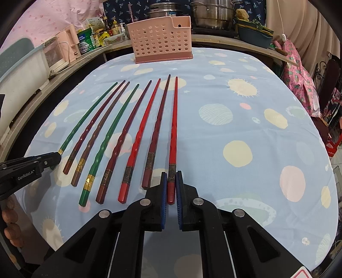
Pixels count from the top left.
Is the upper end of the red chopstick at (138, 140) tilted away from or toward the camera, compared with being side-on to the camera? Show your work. Ends: upper (160, 78); lower (121, 203)
Axis, lower to upper (right, down, forward): (0.10, -0.78, 0.61)
Result: Away from the camera.
